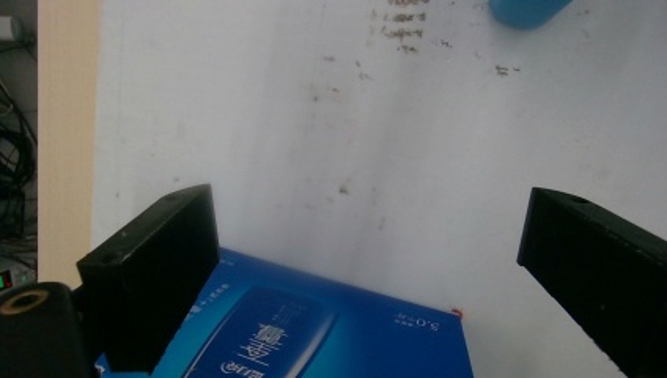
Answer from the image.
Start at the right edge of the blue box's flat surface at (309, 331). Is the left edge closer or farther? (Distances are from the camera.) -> Closer
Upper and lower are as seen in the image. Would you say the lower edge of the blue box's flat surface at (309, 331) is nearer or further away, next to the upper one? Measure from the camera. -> Nearer
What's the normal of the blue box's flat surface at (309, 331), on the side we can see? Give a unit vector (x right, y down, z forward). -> (0.20, -0.96, -0.21)
